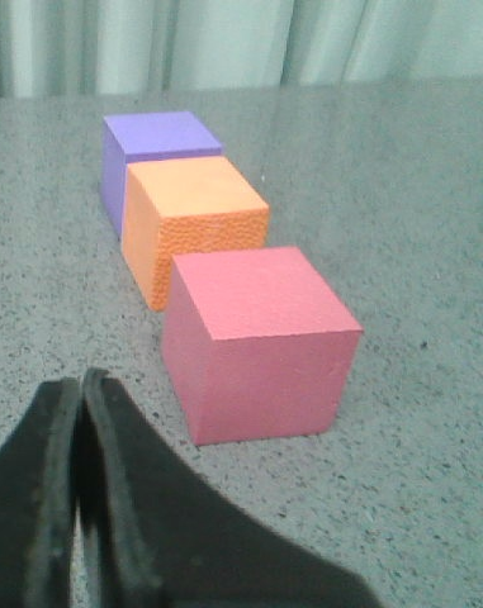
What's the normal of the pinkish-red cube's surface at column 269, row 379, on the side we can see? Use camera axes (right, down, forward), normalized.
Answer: x=0.32, y=0.59, z=-0.74
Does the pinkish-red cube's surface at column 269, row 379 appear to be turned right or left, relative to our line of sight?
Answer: Right.
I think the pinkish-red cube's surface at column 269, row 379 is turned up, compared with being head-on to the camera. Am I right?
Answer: No.
